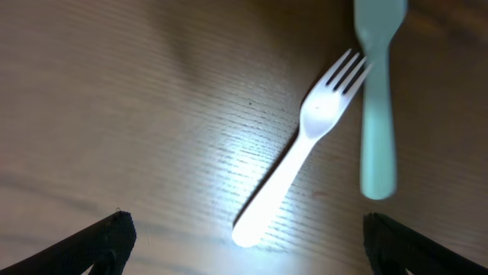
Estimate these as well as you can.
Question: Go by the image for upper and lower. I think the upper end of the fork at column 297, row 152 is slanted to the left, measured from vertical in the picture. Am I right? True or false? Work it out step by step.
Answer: Ends: upper column 357, row 53; lower column 239, row 246
Result: false

